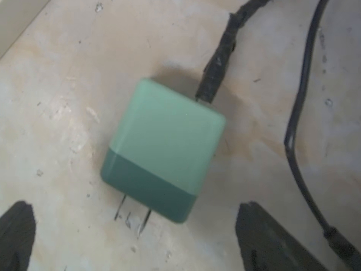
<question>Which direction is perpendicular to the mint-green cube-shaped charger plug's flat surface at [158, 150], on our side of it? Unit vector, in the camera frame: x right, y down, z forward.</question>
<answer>x=0.01, y=0.20, z=-0.98</answer>
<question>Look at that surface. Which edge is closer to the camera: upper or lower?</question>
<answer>upper</answer>
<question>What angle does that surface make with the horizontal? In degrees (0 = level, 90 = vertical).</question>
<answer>1°</answer>
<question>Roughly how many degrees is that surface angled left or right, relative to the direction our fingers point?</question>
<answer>left by 10°</answer>
